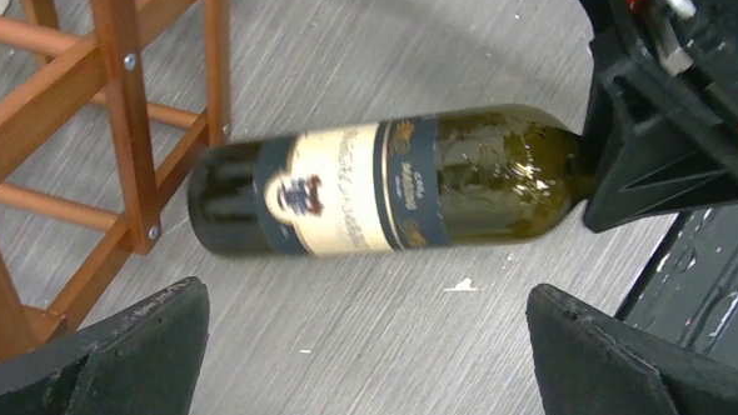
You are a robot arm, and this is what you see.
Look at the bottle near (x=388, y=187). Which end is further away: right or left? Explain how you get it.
Ends: right (x=593, y=165); left (x=188, y=209)
Axis, left to right (right, down, forward): x=0.95, y=-0.09, z=-0.31
Result: Left.
